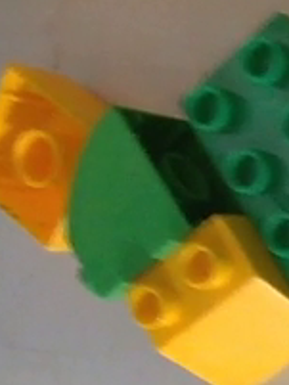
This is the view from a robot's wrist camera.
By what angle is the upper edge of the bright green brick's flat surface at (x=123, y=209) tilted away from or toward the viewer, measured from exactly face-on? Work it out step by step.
Normal (right, down, forward): (-0.61, -0.03, -0.79)
Result: 0°

